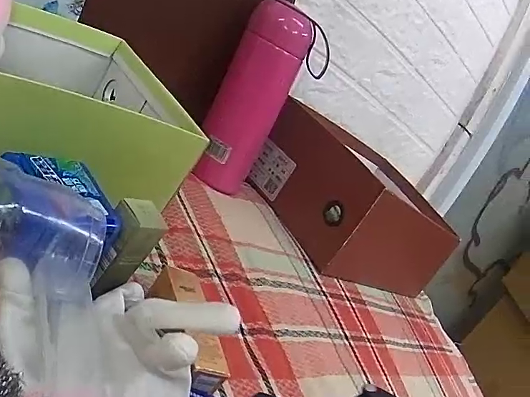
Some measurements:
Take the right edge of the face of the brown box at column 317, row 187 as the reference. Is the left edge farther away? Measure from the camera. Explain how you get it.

Normal (right, down, forward): (-0.61, -0.18, -0.77)
Result: Yep.

